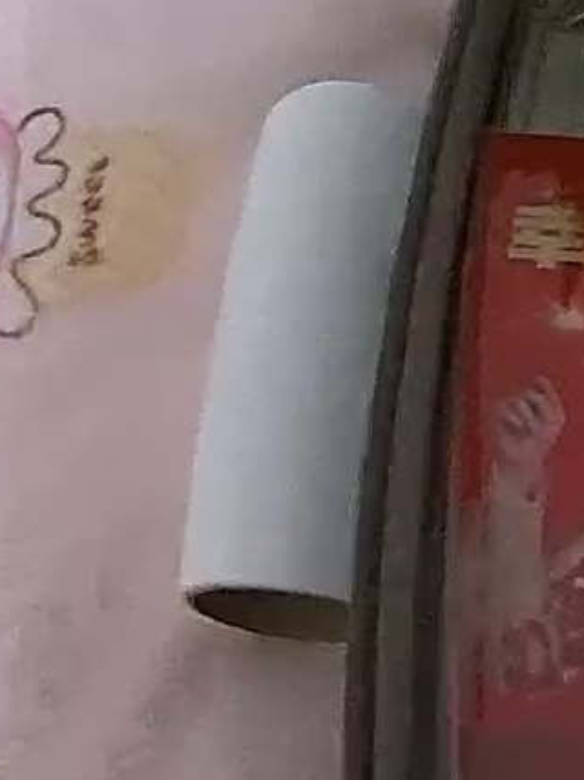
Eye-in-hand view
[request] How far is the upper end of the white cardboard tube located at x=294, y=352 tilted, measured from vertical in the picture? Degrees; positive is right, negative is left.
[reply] 10
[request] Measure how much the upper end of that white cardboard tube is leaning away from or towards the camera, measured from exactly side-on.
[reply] 26° away
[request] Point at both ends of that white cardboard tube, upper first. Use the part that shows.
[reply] x=359, y=75 and x=259, y=634
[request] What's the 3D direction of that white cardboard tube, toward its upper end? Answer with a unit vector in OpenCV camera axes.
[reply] x=0.17, y=-0.90, z=0.39
